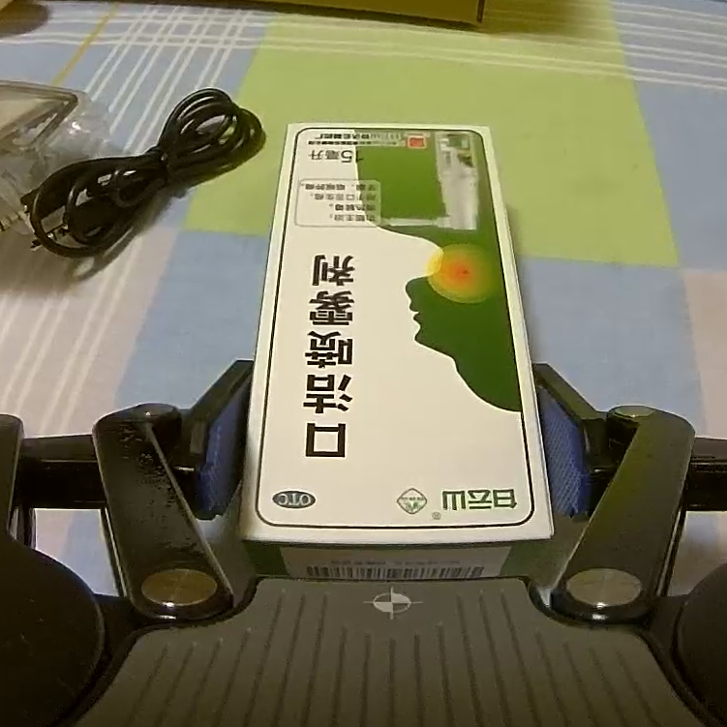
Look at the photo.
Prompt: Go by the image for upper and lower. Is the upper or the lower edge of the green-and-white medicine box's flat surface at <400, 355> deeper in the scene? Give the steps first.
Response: Normal (right, down, forward): (0.01, -0.55, -0.83)
Result: Upper

